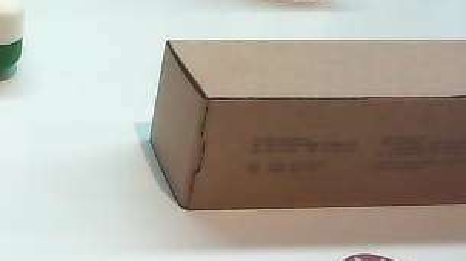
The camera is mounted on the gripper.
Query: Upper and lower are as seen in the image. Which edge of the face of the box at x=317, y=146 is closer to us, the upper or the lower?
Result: The upper edge
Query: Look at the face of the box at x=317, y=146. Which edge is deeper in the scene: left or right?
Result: The right edge
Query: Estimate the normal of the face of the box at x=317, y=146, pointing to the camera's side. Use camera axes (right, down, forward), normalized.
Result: (0.36, 0.52, -0.78)
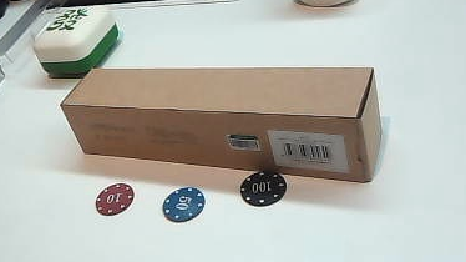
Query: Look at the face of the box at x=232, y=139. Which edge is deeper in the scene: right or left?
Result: The left edge
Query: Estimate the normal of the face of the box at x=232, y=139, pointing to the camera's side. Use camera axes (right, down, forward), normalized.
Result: (-0.35, 0.63, -0.69)
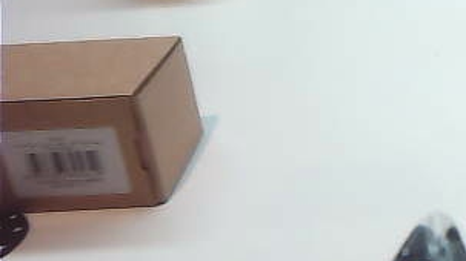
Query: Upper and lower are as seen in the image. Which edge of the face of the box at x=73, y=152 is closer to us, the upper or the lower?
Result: The upper edge
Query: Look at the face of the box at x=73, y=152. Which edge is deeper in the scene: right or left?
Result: The left edge
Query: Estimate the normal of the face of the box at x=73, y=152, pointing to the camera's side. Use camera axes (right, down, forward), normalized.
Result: (-0.28, 0.54, -0.80)
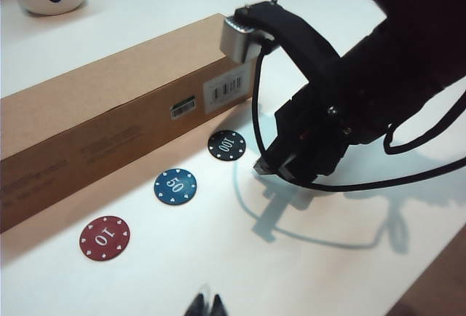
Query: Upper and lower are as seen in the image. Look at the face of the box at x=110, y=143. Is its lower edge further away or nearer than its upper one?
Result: Further away
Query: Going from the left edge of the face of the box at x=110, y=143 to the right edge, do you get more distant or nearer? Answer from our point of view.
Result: More distant
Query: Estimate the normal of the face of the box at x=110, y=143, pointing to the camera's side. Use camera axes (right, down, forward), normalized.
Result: (0.64, 0.60, -0.49)
